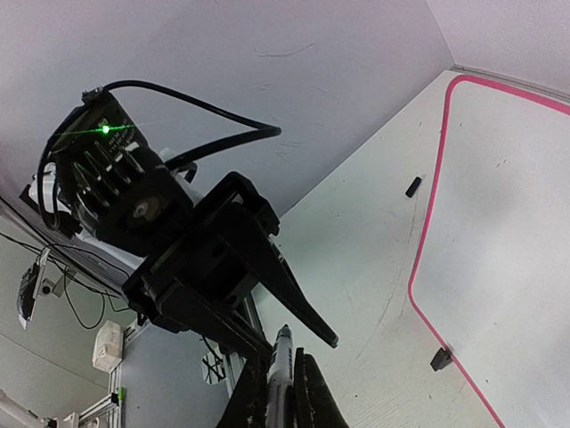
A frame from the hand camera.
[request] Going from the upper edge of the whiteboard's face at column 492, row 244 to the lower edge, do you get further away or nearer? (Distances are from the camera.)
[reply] Further away.
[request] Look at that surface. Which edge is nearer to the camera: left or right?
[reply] The right edge.
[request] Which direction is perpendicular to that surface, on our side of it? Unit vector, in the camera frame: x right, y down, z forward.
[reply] [-0.96, 0.19, -0.22]
